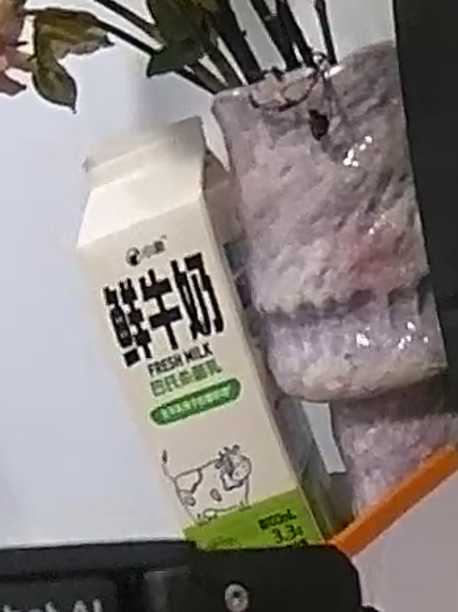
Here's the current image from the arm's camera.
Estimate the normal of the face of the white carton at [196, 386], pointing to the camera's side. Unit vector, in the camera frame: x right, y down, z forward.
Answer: (-0.21, 0.22, -0.95)
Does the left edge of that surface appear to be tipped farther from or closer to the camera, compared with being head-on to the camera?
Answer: farther from the camera
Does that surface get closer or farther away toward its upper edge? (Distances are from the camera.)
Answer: closer
